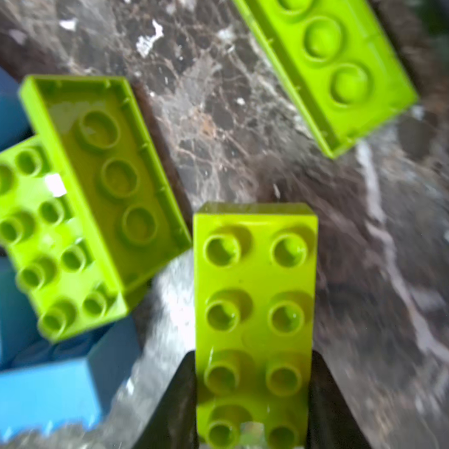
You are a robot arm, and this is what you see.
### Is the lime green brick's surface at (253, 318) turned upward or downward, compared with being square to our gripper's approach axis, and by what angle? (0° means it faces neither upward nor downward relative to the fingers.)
Up by 20 degrees

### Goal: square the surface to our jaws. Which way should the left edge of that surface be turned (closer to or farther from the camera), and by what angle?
Turn it closer to the camera by 2 degrees

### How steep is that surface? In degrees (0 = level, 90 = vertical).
2 degrees

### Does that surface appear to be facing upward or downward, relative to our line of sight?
Down

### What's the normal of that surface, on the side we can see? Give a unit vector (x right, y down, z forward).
[-0.11, 0.19, -0.97]

